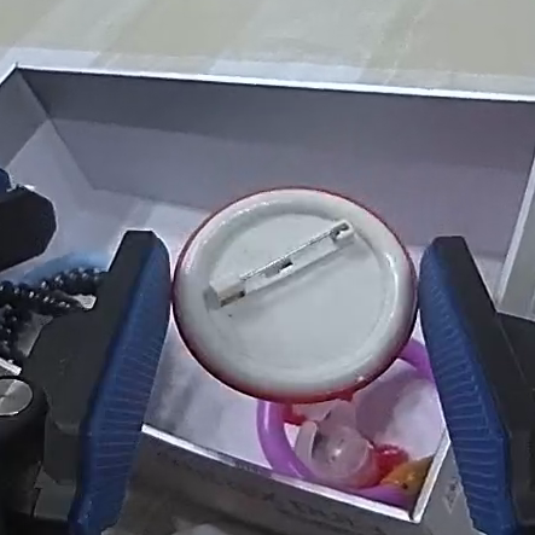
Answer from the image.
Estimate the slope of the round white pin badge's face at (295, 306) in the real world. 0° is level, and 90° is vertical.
22°

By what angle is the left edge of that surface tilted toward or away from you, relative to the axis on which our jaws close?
2° away

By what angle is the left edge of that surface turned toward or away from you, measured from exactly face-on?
2° away

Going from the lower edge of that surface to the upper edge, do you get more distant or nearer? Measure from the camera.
More distant

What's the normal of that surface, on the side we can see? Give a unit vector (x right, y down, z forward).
(-0.06, -0.37, -0.93)

